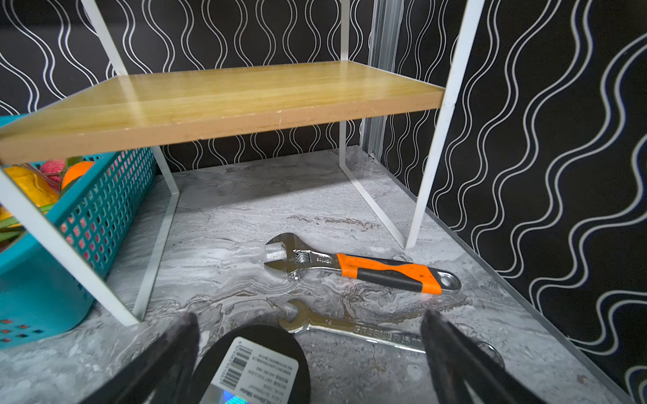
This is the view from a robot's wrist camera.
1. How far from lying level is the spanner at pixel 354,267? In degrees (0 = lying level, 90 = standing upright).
1 deg
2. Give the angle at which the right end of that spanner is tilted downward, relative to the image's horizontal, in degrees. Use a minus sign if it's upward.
11
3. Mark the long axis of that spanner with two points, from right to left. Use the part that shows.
460,287 and 265,250
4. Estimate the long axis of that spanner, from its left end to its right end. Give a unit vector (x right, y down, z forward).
(0.98, 0.12, -0.16)
